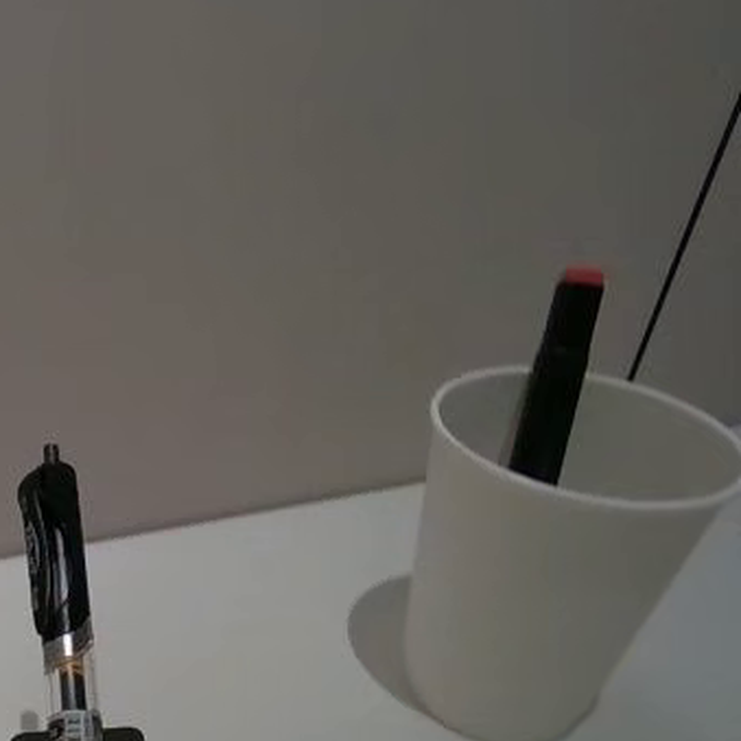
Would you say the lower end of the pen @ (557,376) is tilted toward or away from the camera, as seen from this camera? Toward the camera
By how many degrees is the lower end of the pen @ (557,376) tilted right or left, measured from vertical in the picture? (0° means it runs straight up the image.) 14 degrees left
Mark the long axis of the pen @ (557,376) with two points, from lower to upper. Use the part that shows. (530,479) and (584,268)
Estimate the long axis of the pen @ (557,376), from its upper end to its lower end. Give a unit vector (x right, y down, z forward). (-0.21, 0.96, -0.16)
